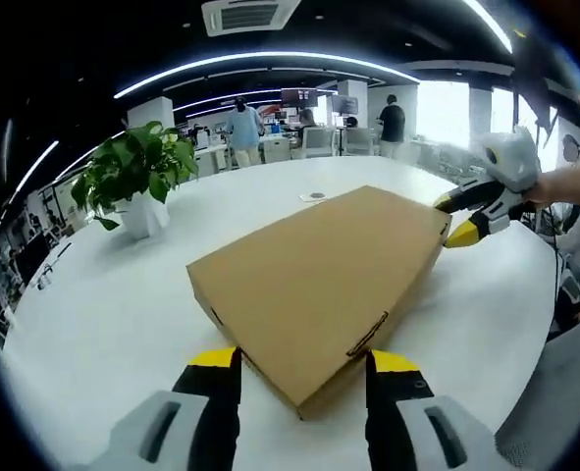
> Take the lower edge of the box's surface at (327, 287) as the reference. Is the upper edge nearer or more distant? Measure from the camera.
More distant.
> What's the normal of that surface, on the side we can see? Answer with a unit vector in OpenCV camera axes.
x=-0.07, y=-0.85, z=-0.53
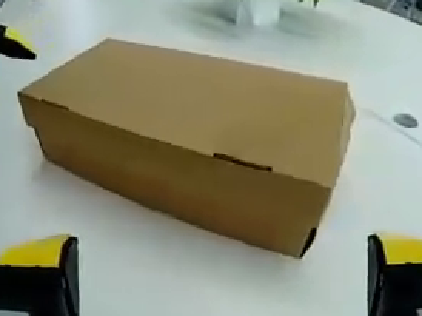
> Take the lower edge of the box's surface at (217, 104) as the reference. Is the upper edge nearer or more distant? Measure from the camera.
More distant.
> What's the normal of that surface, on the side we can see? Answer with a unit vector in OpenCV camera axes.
x=0.00, y=-0.76, z=-0.66
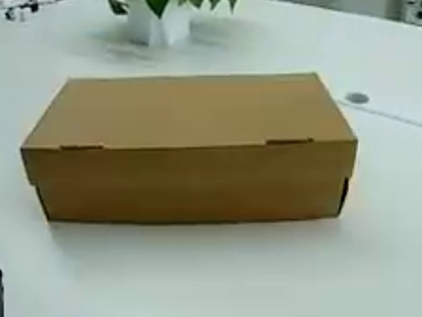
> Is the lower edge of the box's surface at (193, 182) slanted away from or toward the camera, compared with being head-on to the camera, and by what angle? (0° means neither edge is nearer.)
Away from the camera by 41 deg.
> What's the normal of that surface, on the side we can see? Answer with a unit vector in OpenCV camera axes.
x=0.00, y=0.60, z=-0.80
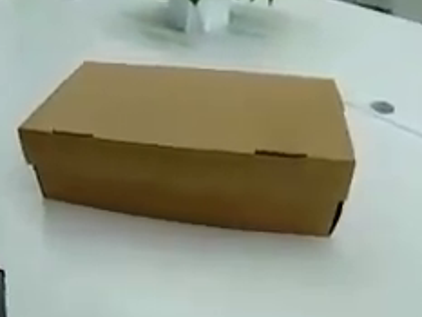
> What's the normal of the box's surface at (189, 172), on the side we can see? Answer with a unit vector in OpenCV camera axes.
x=-0.16, y=0.63, z=-0.76
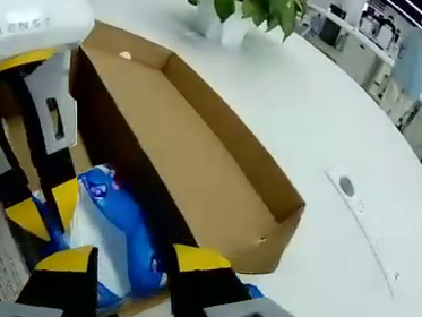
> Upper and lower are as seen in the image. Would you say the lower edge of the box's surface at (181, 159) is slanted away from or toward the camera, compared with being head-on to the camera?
Toward the camera.
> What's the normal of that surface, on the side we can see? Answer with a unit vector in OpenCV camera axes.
x=0.65, y=-0.66, z=-0.38
